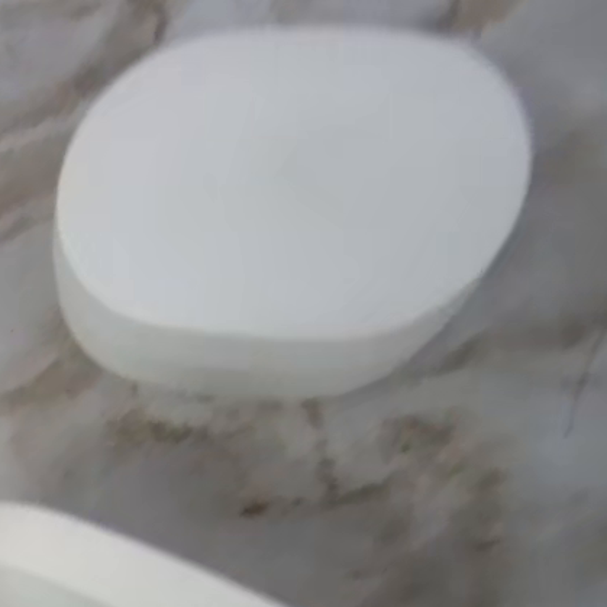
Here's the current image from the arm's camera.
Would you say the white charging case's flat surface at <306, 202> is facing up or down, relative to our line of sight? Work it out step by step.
Normal (right, down, forward): (0.16, -0.42, -0.89)
Result: Up.
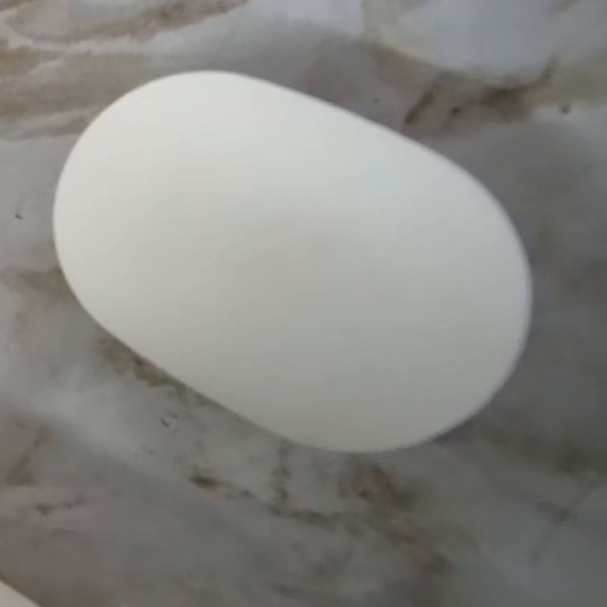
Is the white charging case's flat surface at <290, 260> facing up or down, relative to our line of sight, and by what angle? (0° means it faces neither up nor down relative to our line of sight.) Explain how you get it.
Normal (right, down, forward): (0.06, -0.01, -1.00)
Result: 3° up.
